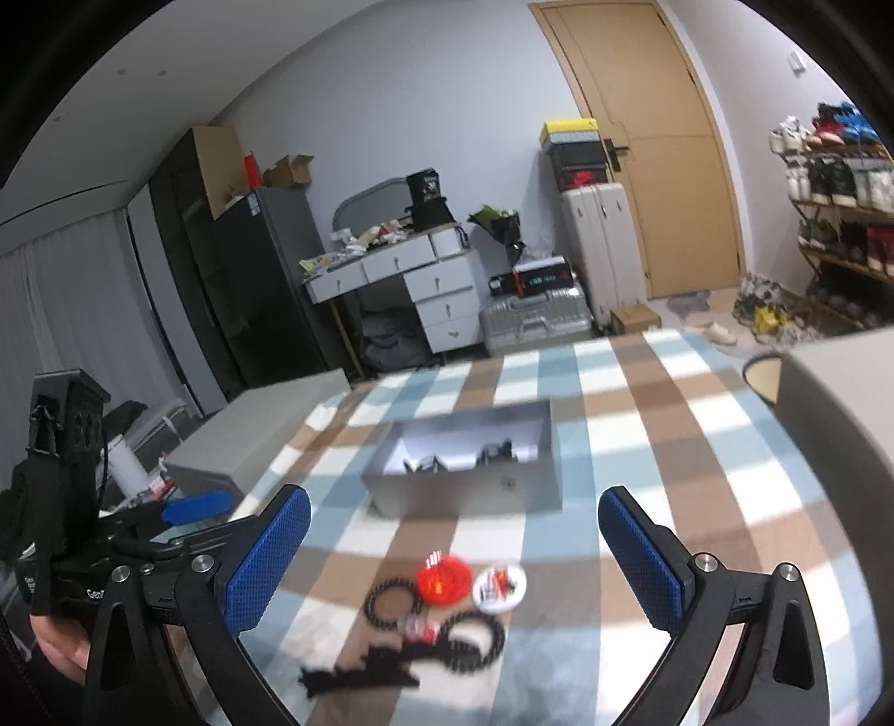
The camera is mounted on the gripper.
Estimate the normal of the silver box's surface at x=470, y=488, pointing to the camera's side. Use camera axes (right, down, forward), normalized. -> [-0.23, 0.40, -0.88]
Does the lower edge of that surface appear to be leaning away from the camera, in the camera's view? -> Yes
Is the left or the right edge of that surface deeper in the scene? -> The left edge
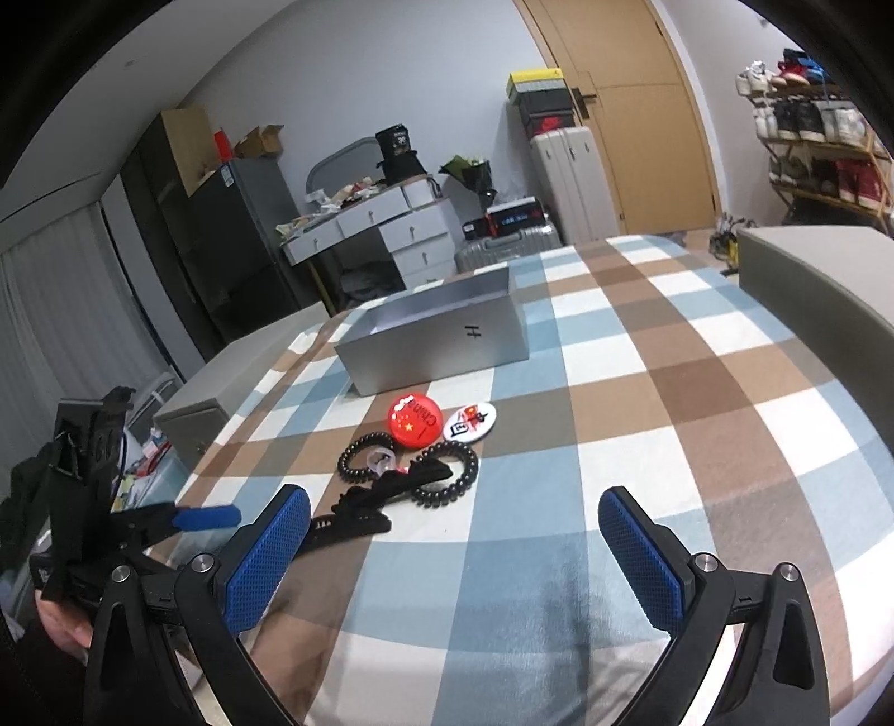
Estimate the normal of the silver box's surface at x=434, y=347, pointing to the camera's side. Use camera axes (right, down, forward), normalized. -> [-0.17, 0.51, -0.84]
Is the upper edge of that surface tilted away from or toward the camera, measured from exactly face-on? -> Toward the camera
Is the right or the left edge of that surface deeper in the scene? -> The left edge
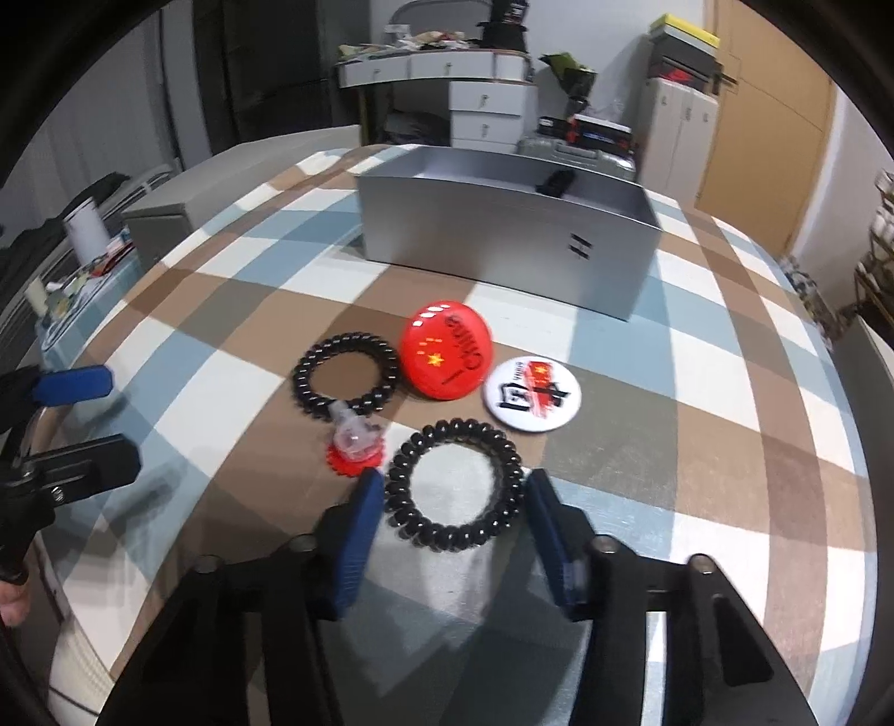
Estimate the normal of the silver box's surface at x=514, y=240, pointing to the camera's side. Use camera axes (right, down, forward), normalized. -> [-0.36, 0.69, -0.63]
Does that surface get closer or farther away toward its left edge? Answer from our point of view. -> Farther away
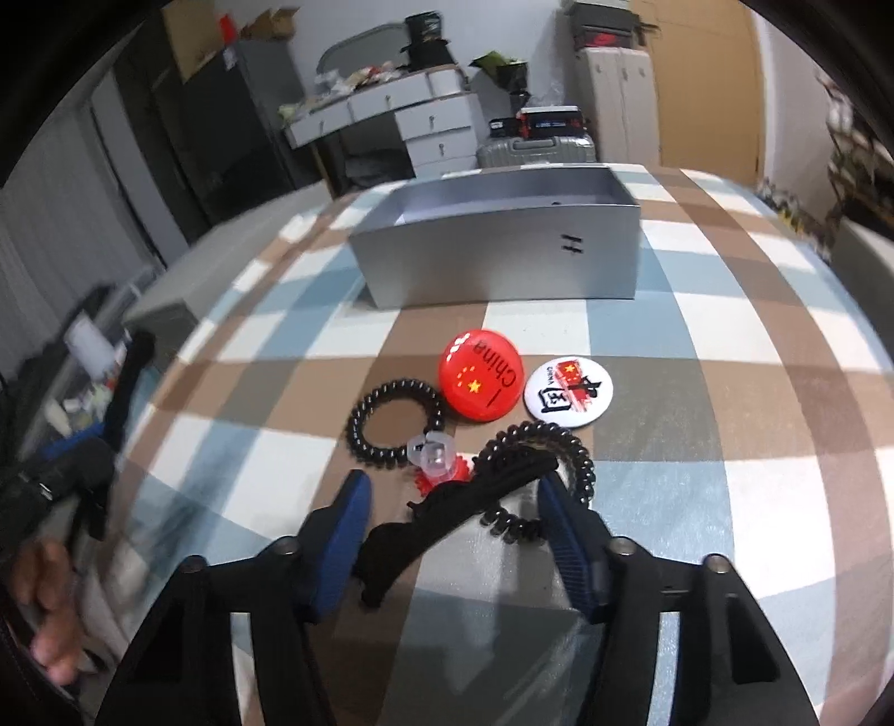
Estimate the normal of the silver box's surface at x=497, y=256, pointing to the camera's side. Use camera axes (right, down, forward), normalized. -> [-0.21, 0.72, -0.66]
